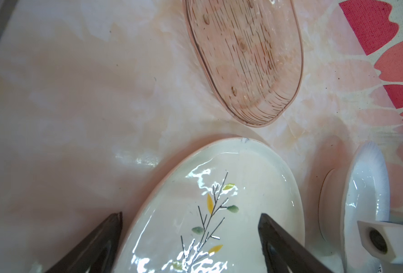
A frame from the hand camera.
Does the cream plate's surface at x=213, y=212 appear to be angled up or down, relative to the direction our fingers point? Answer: Up
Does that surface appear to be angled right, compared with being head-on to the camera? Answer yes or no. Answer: Yes
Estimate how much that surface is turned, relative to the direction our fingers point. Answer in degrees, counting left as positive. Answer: -31
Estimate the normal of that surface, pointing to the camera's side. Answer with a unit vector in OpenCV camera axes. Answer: (0.53, 0.01, -0.85)
